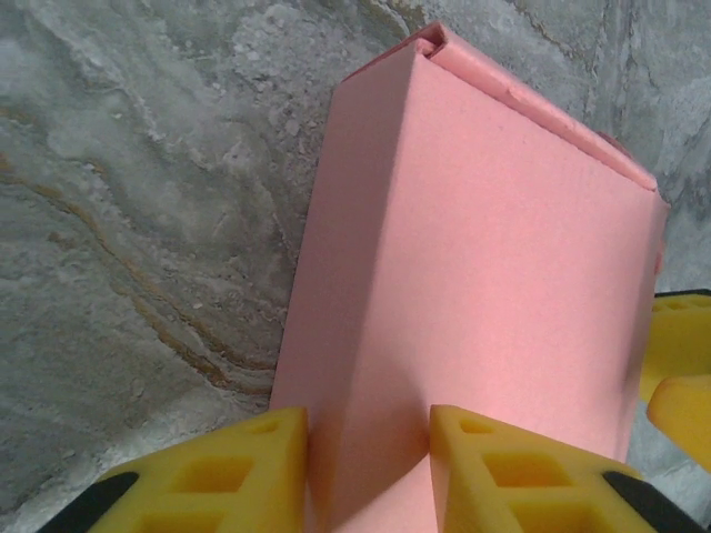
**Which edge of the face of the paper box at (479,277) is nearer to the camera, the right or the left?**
left

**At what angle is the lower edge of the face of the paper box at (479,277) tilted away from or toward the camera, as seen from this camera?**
6° away

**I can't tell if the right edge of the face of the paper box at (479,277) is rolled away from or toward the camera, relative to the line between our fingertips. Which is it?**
away

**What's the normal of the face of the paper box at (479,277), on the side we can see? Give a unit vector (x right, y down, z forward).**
x=0.54, y=0.05, z=-0.84

